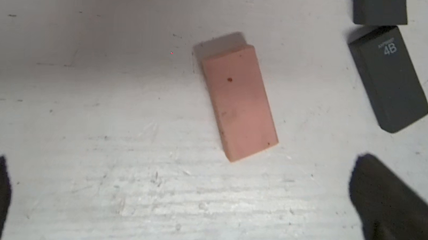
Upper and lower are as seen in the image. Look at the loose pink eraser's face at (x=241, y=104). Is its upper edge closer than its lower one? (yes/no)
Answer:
Yes
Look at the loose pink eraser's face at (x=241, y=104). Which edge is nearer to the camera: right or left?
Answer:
The left edge
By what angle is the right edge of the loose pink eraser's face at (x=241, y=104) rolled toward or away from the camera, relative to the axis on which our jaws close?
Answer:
9 degrees away from the camera
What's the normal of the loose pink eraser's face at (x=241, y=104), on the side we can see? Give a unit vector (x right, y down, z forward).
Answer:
(0.25, 0.27, -0.93)
